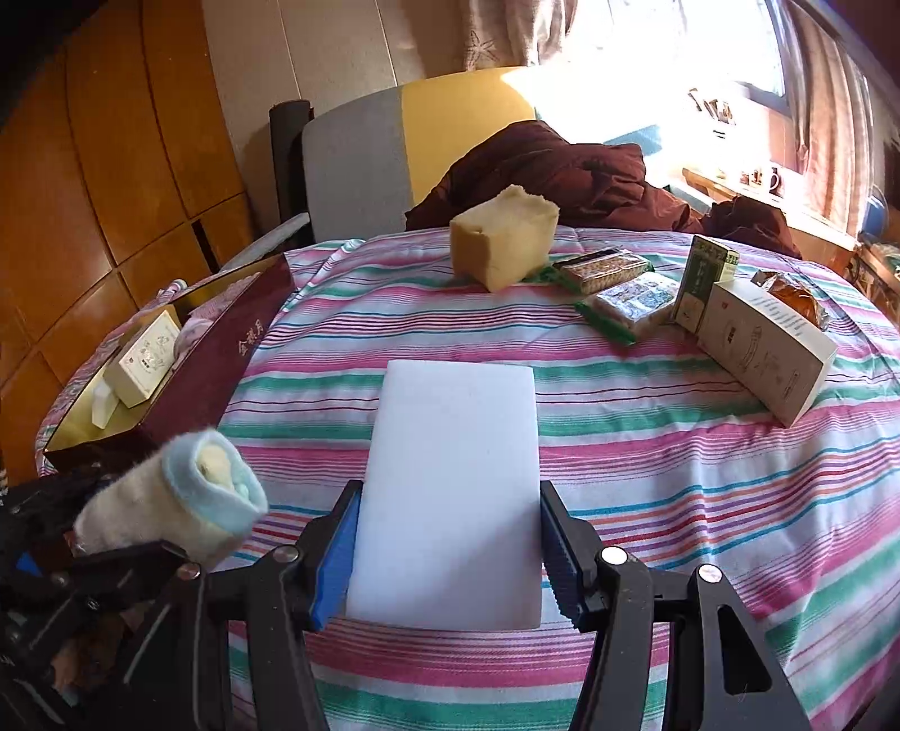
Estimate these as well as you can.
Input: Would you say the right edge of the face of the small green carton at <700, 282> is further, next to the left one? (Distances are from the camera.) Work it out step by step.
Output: Normal (right, down, forward): [-0.95, 0.14, -0.28]
Result: no
